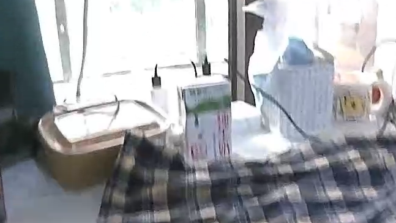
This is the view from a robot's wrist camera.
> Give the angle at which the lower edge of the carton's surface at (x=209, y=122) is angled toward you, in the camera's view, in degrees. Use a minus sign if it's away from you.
-17
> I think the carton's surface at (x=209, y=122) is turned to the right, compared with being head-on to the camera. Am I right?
yes
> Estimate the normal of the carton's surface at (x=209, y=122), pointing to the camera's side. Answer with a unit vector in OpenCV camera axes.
x=0.27, y=0.26, z=-0.93
